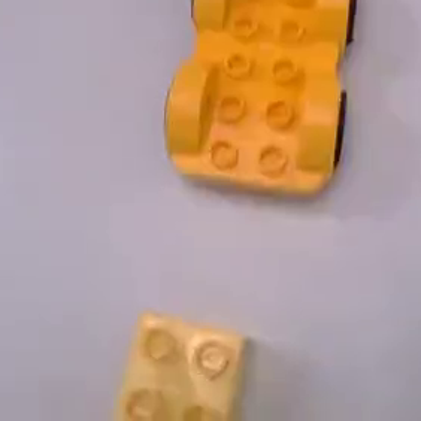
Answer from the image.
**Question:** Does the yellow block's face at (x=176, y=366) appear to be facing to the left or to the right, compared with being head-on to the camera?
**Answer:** to the left

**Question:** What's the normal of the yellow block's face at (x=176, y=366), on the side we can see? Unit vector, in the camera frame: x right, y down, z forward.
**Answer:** x=-0.11, y=-0.28, z=-0.95

